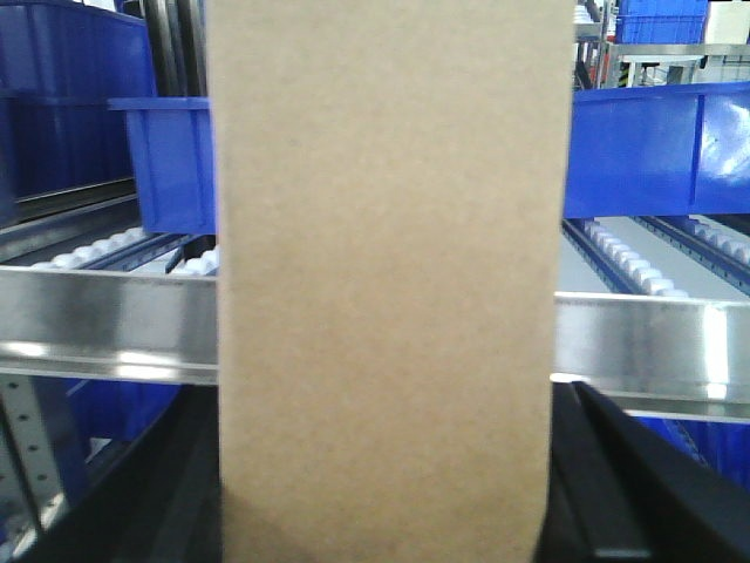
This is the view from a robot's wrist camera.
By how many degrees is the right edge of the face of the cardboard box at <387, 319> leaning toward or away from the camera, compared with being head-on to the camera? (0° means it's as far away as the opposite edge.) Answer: 3 degrees away from the camera
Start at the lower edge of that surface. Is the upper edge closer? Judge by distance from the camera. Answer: Yes
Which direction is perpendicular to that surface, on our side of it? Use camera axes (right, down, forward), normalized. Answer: [0.02, 0.23, -0.97]
